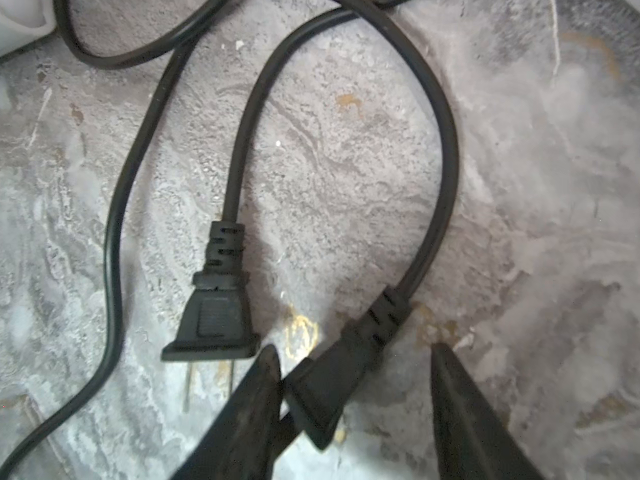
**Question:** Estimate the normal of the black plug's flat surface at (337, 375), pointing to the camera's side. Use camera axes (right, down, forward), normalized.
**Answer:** x=-0.01, y=-0.40, z=-0.92

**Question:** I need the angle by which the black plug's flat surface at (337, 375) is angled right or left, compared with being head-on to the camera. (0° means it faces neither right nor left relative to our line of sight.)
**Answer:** right by 2 deg

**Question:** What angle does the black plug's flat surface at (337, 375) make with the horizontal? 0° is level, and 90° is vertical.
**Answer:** 36 deg

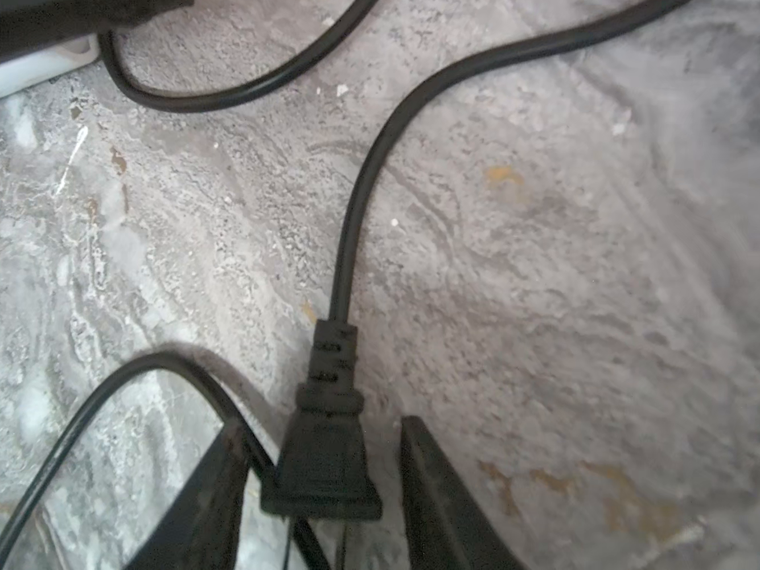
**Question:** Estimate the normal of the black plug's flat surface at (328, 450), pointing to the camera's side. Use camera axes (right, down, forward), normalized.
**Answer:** x=0.17, y=-0.35, z=-0.92

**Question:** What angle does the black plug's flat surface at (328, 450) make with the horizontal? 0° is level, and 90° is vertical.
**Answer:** 30 deg

